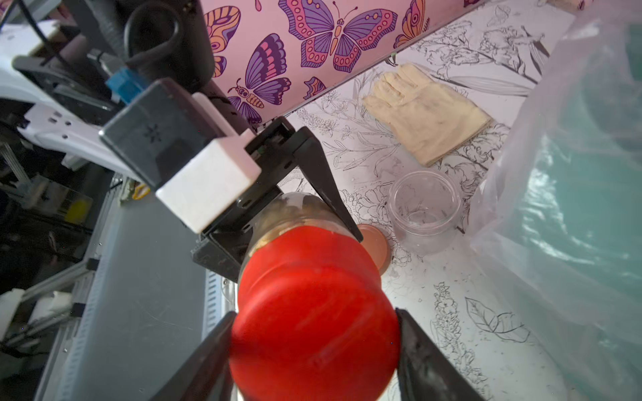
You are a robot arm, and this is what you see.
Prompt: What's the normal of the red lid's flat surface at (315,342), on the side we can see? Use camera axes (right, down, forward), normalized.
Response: [0.08, 0.14, -0.99]

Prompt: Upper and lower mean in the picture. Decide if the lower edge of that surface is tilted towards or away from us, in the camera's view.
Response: away

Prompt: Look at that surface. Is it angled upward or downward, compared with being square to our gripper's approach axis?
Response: up

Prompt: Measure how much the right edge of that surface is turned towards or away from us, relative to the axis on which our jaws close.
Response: away by 4°

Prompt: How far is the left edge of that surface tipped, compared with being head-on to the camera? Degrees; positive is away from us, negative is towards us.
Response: -4

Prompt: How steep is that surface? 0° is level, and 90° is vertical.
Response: 44°

